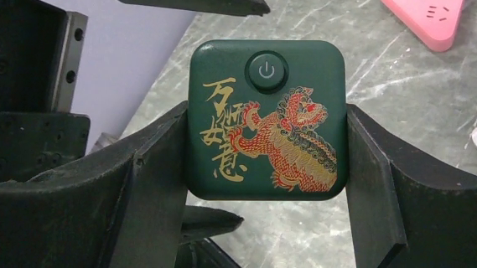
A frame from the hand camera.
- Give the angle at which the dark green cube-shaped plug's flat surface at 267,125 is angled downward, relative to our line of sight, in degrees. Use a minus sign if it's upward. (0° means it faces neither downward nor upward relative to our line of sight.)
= -3
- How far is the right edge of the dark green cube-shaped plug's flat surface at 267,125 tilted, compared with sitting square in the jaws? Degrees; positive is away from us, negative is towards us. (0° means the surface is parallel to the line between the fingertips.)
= -1
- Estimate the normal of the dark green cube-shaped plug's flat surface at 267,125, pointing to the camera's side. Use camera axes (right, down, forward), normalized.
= [-0.14, -0.02, -0.99]
